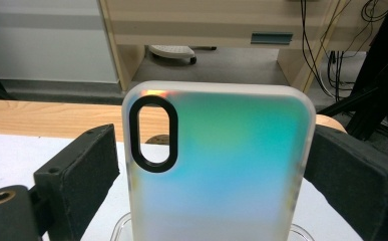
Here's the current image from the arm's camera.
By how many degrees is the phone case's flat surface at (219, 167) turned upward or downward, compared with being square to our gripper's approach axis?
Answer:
downward by 5°
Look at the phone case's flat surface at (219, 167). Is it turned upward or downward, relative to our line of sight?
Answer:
downward
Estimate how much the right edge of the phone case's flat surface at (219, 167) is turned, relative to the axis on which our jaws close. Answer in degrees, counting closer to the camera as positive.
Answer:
3
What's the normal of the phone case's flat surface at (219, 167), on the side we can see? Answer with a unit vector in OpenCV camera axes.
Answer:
[-0.04, 0.39, -0.92]
